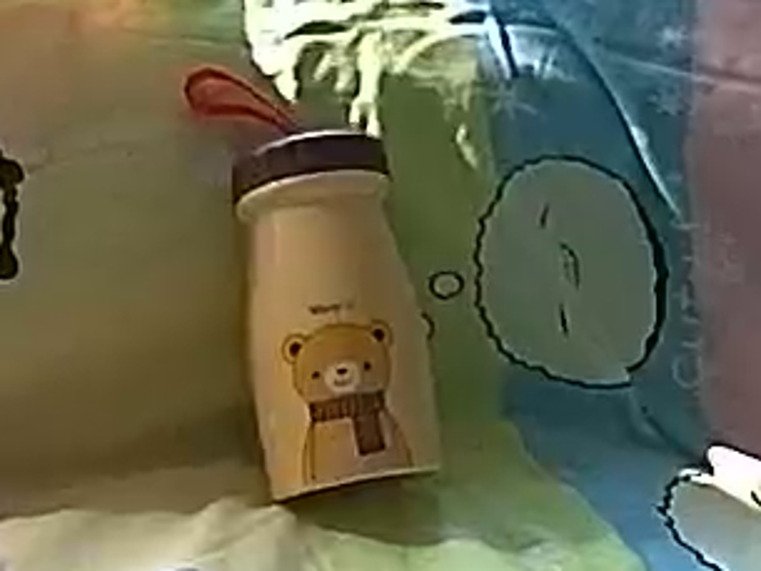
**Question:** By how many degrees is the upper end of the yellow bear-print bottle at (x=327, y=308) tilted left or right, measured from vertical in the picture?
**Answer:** 9 deg left

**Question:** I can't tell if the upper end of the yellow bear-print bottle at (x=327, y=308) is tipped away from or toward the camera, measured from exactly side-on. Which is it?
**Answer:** away

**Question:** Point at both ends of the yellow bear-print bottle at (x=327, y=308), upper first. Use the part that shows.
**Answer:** (x=300, y=131) and (x=357, y=485)

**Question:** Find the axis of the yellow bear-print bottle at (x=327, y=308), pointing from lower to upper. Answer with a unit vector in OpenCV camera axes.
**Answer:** (-0.17, -0.93, 0.31)

